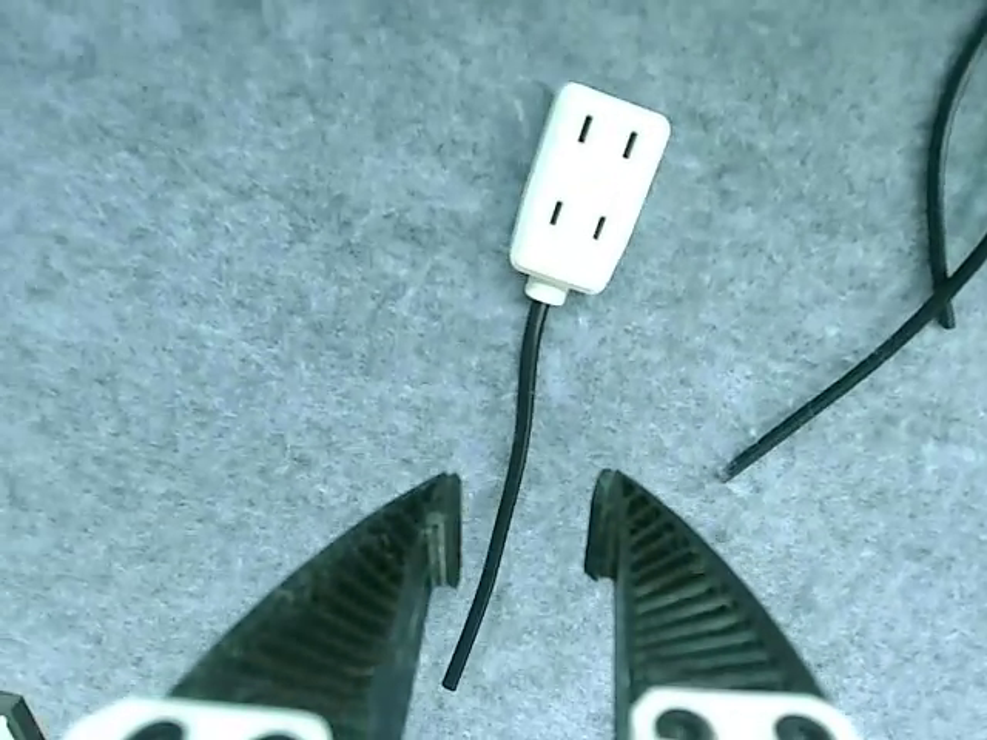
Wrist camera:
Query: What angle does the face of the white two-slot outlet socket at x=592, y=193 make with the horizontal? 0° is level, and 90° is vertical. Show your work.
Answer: Normal (right, down, forward): [-0.01, 0.35, -0.94]
Up: [-0.02, 0.31, -0.95]
Result: 3°.
